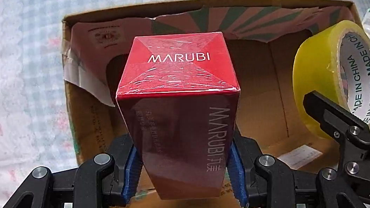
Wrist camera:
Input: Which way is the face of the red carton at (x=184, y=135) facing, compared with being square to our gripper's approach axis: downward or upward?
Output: Down.
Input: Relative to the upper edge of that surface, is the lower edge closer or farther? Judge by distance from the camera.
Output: Farther.
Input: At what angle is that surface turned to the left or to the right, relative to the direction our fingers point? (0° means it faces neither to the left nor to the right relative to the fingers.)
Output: 0 deg.
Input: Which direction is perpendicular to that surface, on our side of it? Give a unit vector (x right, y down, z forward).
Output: (0.01, 0.71, -0.70)
